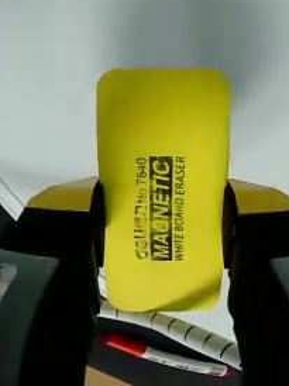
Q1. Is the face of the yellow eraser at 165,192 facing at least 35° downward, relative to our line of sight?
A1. Nope

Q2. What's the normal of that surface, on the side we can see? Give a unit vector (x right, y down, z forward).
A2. (-0.07, 0.31, -0.95)

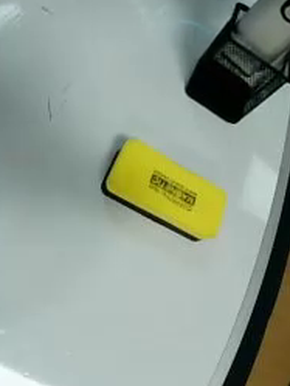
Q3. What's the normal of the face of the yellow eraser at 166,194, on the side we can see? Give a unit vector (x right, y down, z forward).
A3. (0.38, -0.20, -0.91)

